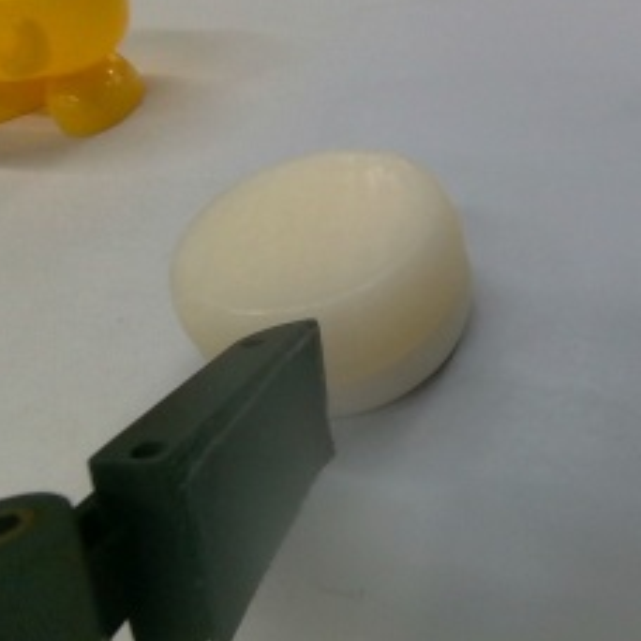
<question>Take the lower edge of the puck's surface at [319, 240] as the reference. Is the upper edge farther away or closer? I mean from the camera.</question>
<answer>farther away</answer>
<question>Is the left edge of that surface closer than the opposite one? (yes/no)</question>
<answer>no</answer>
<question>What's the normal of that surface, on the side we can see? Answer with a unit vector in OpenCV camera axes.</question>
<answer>x=-0.33, y=-0.62, z=-0.72</answer>
